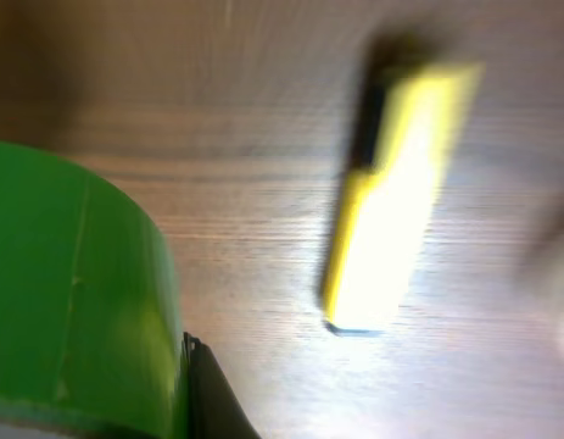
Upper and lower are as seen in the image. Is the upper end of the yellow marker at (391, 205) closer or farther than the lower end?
Closer.
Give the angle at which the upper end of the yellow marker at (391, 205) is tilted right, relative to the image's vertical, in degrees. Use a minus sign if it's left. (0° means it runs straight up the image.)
18
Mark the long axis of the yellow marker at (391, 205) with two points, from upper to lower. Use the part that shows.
(436, 61) and (349, 335)
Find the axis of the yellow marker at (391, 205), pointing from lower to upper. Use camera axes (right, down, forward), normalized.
x=0.11, y=-0.82, z=-0.56
